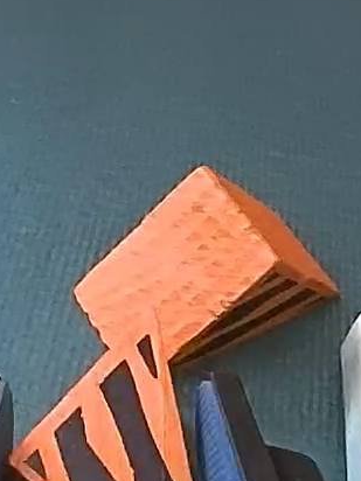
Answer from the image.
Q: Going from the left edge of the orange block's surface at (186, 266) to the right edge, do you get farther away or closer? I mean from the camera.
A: closer
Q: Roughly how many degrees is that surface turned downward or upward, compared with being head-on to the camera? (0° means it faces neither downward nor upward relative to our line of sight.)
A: upward by 15°
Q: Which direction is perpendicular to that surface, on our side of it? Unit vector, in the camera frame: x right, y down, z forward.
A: [-0.47, -0.27, -0.84]
